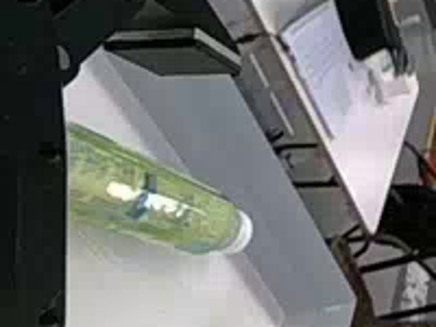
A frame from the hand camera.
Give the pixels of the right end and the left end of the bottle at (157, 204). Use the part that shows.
(248, 242) and (46, 158)
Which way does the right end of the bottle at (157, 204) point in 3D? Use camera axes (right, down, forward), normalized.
(0.60, 0.39, 0.70)
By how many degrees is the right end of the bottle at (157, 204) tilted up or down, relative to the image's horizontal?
down by 23 degrees
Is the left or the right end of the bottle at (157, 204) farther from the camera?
right
